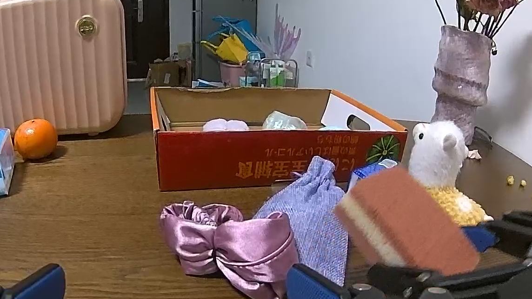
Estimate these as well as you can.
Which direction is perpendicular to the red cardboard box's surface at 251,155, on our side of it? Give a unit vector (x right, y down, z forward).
x=0.31, y=0.43, z=-0.85
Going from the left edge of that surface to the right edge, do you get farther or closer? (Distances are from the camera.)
Farther
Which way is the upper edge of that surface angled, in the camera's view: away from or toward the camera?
Toward
